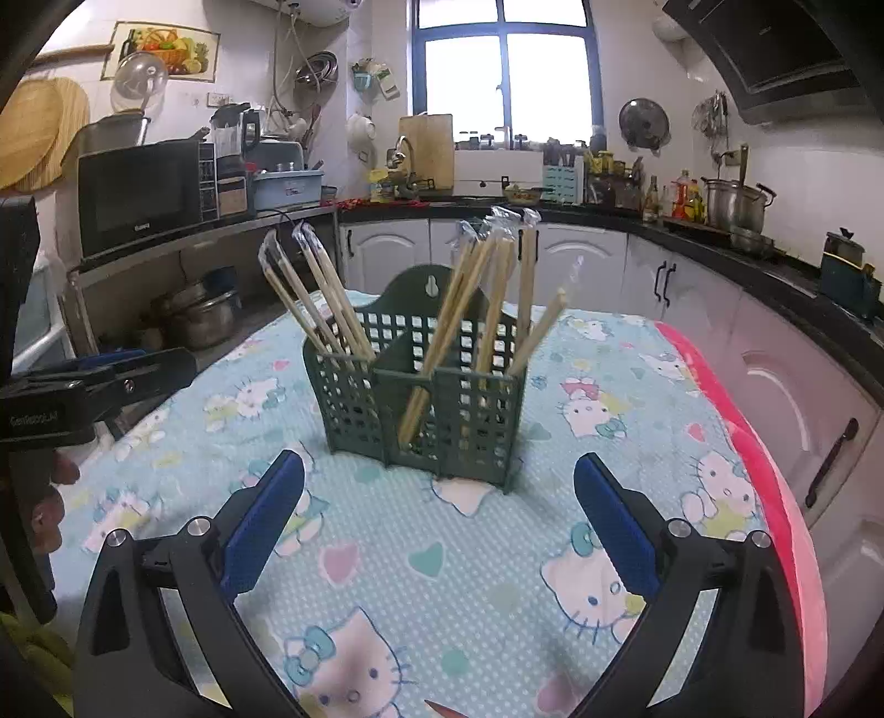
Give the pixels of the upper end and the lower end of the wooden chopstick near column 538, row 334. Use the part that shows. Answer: column 566, row 291 and column 508, row 376
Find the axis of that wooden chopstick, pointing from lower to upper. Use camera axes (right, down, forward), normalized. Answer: x=0.24, y=-0.59, z=-0.77
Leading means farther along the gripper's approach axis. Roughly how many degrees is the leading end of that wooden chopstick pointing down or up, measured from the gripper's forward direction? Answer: 51 degrees down
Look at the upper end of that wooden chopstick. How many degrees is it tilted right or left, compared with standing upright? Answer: 23 degrees right
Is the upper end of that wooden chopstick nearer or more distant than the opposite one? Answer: nearer
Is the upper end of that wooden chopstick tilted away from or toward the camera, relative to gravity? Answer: toward the camera
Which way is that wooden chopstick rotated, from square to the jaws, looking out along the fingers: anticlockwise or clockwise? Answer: clockwise
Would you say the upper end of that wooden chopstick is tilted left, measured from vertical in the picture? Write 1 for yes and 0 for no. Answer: 0
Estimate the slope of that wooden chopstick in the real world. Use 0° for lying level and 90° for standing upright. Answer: 61 degrees
